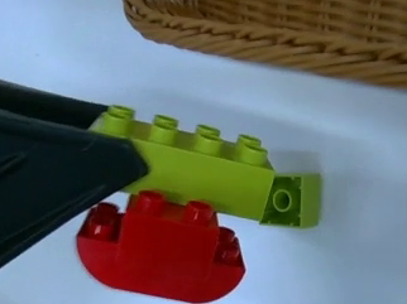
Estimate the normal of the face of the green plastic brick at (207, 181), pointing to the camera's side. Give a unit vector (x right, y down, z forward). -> (0.04, 0.18, -0.98)
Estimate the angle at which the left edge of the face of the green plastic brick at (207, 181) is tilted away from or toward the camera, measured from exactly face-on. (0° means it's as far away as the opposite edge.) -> toward by 3°
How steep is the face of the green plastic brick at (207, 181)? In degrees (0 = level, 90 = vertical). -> 46°
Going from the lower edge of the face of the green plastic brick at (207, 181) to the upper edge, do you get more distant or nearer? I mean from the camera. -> nearer
